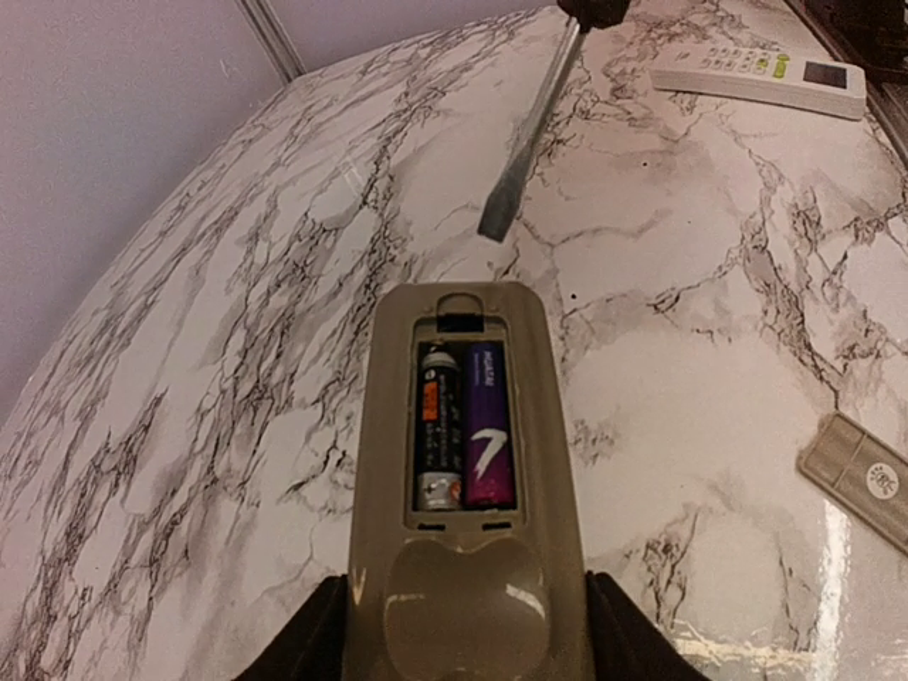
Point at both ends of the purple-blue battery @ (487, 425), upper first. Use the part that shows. (484, 342) and (489, 507)
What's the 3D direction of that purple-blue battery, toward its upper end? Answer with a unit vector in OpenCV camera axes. [0.01, -0.76, 0.65]
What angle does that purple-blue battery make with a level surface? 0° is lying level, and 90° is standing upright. 1 degree
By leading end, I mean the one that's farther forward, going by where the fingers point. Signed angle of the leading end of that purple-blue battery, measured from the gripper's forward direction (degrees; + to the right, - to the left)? 1
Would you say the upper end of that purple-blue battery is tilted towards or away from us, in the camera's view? away
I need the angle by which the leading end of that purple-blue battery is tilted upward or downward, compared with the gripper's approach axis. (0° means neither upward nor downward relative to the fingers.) up by 27 degrees
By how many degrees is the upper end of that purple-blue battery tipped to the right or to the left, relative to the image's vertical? left by 2 degrees
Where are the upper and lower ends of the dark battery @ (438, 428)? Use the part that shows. (438, 346) and (439, 510)
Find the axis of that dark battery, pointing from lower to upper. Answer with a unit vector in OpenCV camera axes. [-0.02, -0.76, 0.65]
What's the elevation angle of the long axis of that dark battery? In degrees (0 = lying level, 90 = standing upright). 0 degrees
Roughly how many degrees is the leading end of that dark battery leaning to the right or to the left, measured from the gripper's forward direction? left by 2 degrees
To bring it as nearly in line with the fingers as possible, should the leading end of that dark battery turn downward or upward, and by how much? turn it down by 27 degrees
